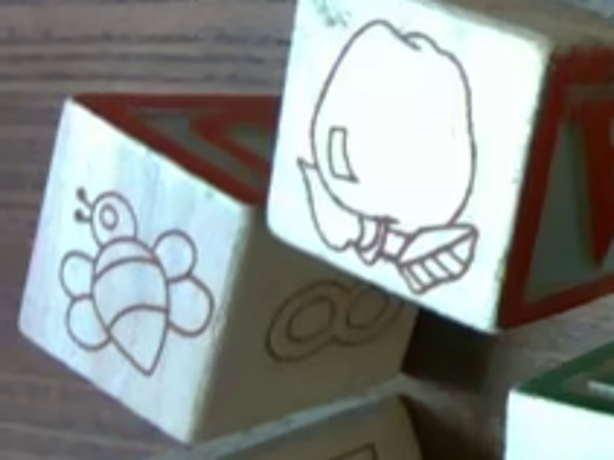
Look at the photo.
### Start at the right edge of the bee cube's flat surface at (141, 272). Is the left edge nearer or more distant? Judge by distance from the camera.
More distant

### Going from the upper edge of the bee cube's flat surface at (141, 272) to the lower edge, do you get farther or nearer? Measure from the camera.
Farther

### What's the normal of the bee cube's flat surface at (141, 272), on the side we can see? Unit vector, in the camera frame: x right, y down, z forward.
[-0.76, 0.13, -0.64]

